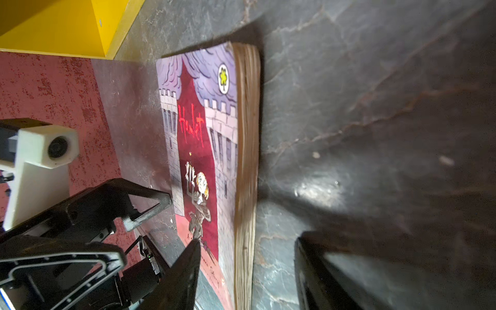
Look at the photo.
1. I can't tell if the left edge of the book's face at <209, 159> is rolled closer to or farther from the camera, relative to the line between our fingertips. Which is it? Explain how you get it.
Normal (right, down, forward): x=-0.76, y=0.21, z=-0.61
Line between the fingertips: x=1.00, y=0.00, z=0.03
Result: farther
